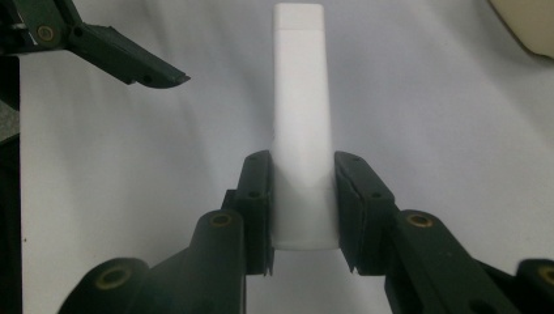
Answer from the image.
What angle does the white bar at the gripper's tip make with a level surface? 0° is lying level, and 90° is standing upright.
5 degrees

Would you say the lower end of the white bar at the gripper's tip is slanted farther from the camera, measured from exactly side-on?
no

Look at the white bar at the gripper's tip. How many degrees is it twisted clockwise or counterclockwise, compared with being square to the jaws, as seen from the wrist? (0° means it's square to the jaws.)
0 degrees

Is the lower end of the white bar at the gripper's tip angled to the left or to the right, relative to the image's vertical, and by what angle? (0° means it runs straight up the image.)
right by 1 degree

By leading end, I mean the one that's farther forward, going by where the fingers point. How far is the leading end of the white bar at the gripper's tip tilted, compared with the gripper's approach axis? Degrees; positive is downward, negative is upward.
-60

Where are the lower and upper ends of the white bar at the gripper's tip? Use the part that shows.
(305, 249) and (300, 2)

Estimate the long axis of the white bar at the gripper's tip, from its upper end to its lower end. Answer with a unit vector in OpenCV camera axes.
[0.00, 0.98, -0.22]

